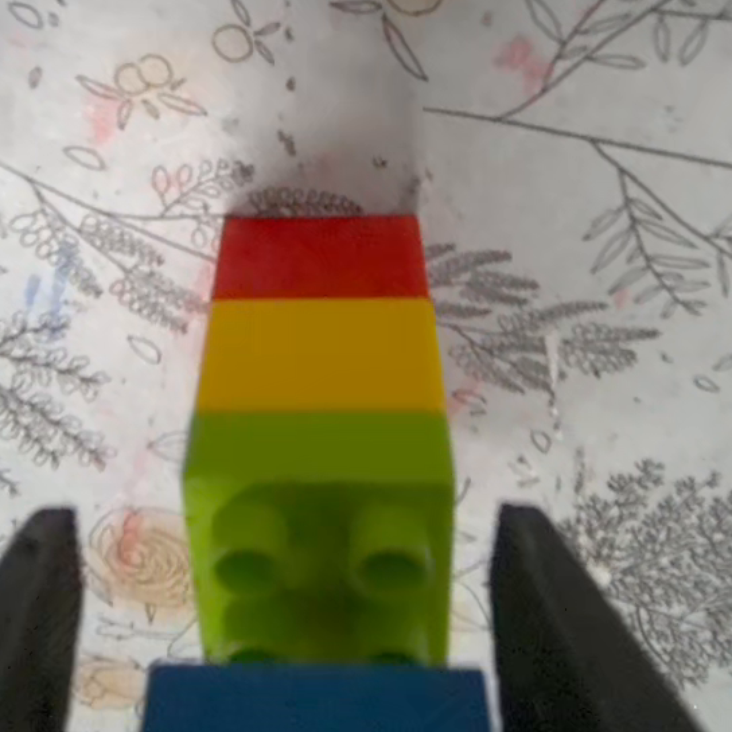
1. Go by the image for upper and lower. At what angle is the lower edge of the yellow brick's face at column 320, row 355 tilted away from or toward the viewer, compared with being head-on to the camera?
toward the viewer by 46 deg
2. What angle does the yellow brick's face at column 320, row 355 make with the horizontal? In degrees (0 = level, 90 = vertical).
89 deg
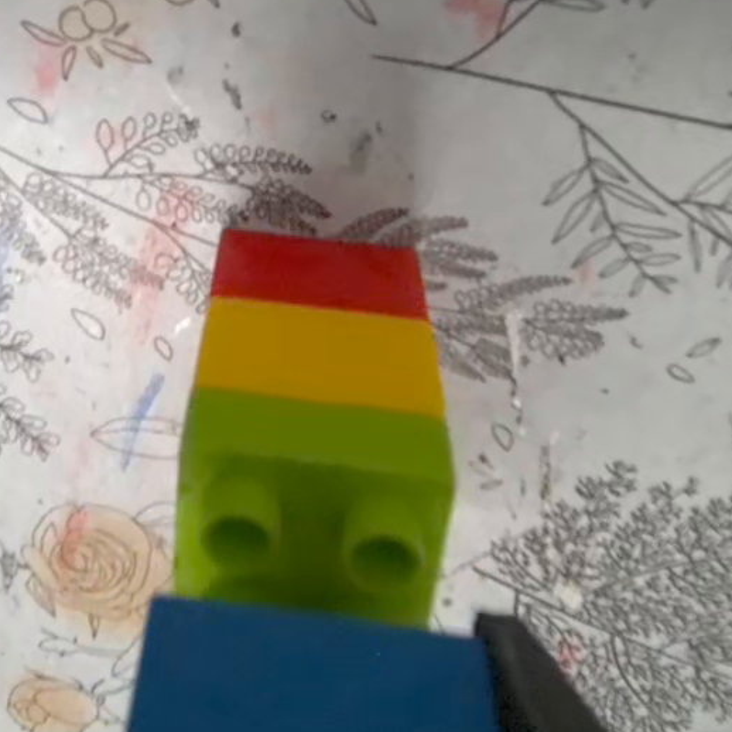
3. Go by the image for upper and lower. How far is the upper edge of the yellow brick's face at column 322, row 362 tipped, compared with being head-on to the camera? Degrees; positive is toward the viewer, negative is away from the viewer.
-55
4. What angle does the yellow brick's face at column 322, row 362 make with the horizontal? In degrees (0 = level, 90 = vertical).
90 deg
